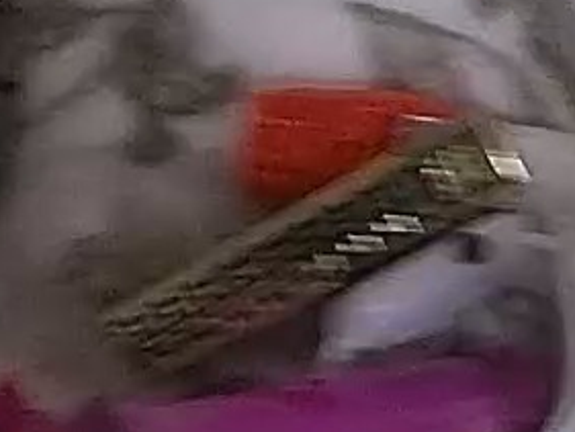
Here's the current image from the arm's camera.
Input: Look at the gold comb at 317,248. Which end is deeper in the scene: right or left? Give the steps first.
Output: Ends: right 515,143; left 118,351
Axis, left to right (right, down, forward): [0.87, -0.46, -0.18]
Result: left
